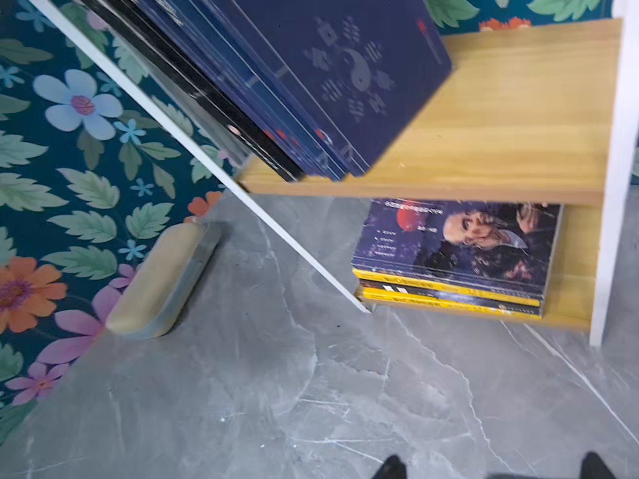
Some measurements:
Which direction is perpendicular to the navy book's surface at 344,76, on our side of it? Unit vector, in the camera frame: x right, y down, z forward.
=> (0.39, 0.01, -0.92)
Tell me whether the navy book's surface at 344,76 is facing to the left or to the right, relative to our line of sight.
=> to the right
